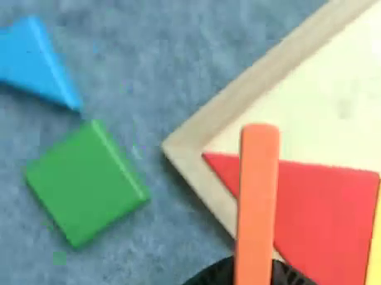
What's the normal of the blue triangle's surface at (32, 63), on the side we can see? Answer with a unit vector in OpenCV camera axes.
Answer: x=-0.17, y=-0.03, z=-0.99
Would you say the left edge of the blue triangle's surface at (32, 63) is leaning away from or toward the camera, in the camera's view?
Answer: away
